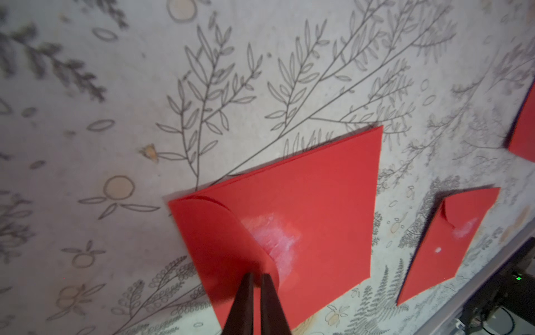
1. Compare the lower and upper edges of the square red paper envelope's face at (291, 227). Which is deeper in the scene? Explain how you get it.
Normal (right, down, forward): x=0.43, y=0.28, z=-0.86
Result: lower
